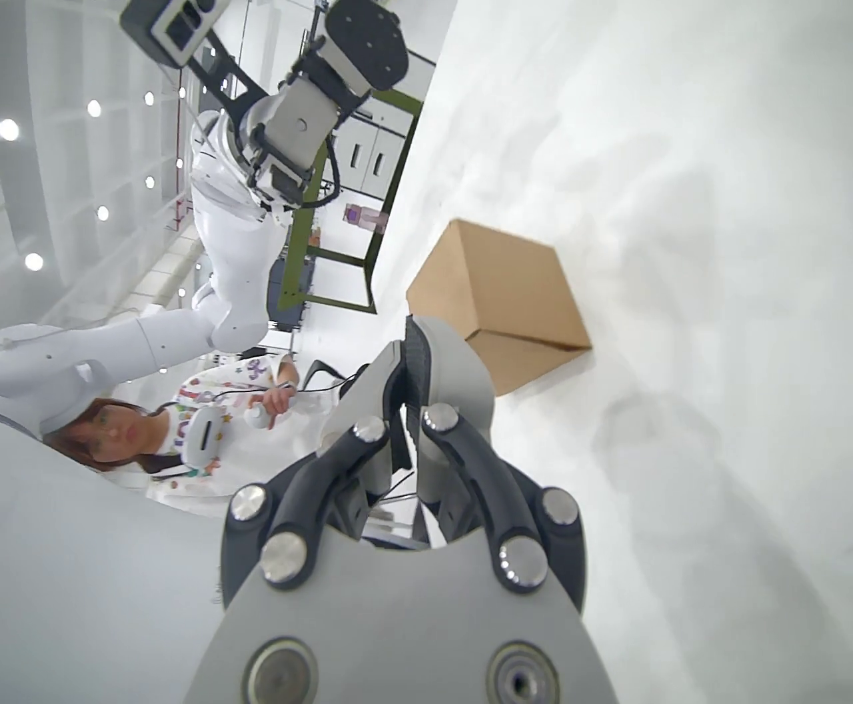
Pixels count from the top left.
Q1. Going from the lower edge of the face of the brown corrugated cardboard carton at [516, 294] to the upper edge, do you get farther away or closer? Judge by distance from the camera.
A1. Farther away

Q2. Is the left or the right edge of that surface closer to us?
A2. Left

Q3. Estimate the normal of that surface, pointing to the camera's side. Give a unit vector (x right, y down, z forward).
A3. x=0.37, y=-0.43, z=-0.83

